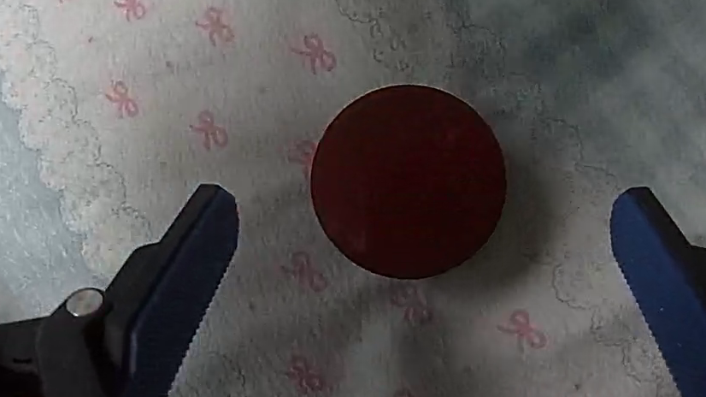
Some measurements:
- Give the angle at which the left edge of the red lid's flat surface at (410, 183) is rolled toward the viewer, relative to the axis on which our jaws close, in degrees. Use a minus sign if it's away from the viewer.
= -1
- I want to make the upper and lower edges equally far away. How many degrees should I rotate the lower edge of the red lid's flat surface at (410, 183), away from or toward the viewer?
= Turn it toward the viewer by 3°.
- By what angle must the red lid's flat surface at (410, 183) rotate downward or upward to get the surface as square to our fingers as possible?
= Turn it downward by 26°.
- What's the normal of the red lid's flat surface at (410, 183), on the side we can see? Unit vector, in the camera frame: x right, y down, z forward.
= (-0.15, 0.07, -0.99)
